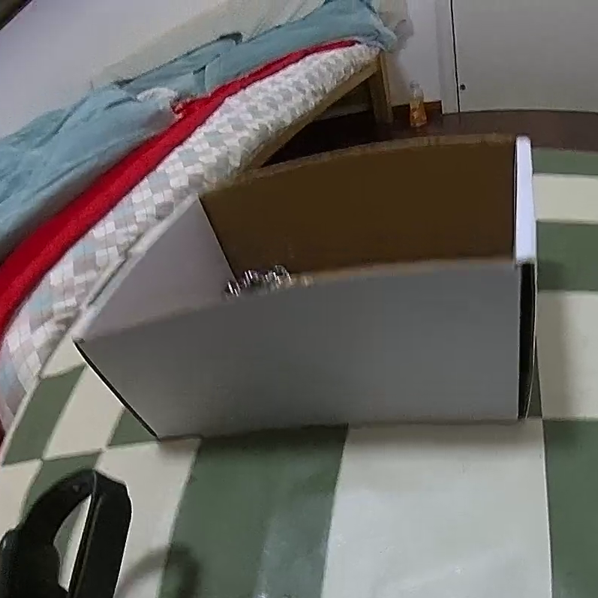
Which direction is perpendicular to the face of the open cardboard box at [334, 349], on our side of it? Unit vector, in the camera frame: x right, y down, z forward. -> [-0.28, 0.62, -0.74]
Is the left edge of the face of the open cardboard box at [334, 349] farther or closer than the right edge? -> farther
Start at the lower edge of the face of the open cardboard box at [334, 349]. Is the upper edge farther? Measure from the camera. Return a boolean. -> false
